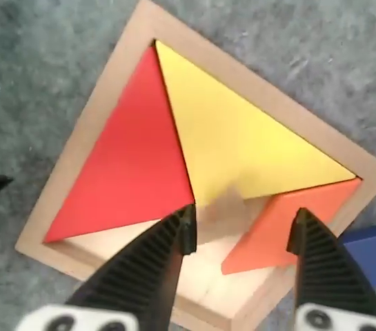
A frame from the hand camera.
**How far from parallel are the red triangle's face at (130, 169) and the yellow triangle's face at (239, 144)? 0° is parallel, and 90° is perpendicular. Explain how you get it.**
Normal (right, down, forward): [-0.07, 0.34, -0.94]
Other normal: [-0.03, 0.34, -0.94]
Result: 2 degrees

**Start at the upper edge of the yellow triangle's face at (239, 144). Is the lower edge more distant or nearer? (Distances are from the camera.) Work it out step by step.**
Normal (right, down, forward): [-0.03, 0.34, -0.94]
Result: More distant

